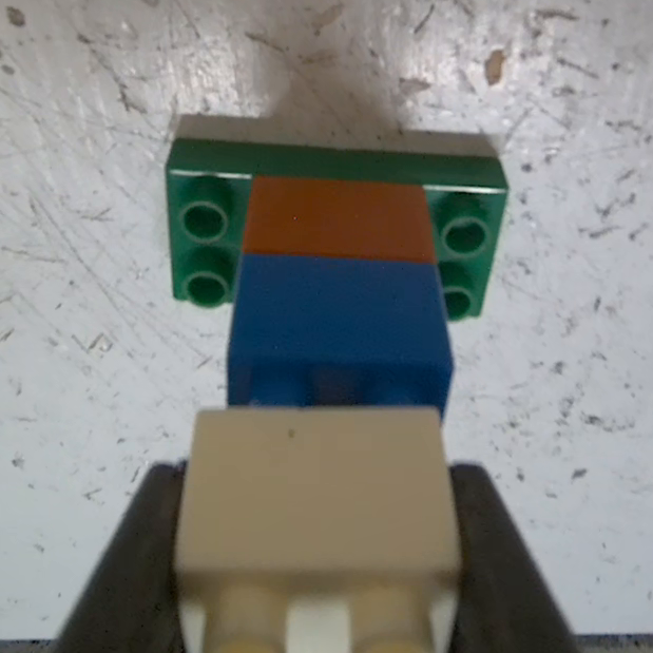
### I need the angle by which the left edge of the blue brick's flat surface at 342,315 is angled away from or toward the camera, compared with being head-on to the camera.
toward by 4 deg

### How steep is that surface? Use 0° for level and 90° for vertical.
86 deg

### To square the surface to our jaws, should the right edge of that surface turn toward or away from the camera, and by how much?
turn it toward the camera by 2 deg

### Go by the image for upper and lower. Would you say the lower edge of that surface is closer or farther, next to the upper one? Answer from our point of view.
closer

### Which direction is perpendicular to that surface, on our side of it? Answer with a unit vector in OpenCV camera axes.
(0.05, -0.63, -0.78)

